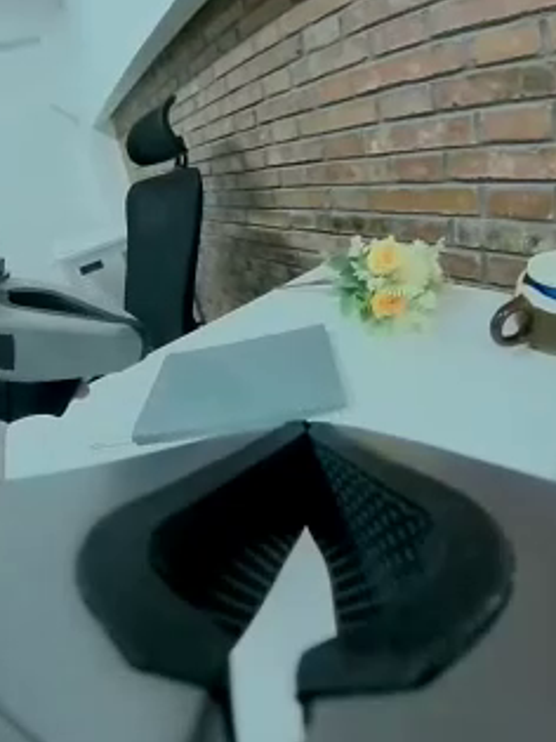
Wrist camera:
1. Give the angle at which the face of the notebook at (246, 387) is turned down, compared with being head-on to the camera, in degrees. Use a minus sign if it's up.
-53
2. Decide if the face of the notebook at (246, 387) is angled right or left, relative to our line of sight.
left
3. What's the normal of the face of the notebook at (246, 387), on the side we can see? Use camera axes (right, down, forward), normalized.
x=-0.25, y=-0.79, z=-0.56
